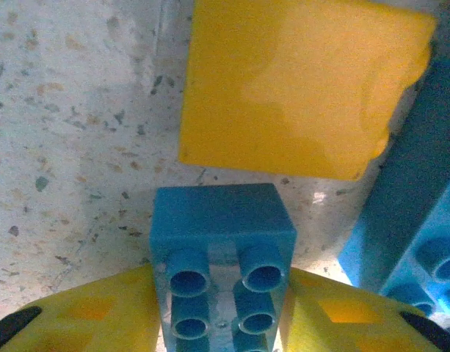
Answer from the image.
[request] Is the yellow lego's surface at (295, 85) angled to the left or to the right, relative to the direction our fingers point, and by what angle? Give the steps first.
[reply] Normal (right, down, forward): x=0.11, y=0.52, z=-0.84
Fingers: x=-0.01, y=-0.46, z=0.89
Result: 6° right
